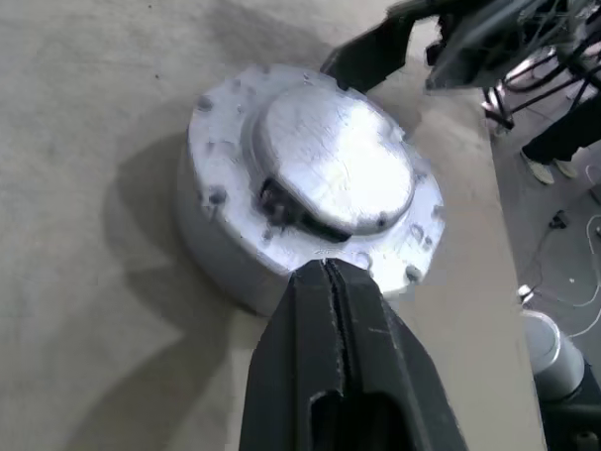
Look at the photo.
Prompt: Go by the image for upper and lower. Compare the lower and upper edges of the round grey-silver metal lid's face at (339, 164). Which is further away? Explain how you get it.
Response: Normal (right, down, forward): x=0.40, y=-0.47, z=-0.79
Result: the upper edge

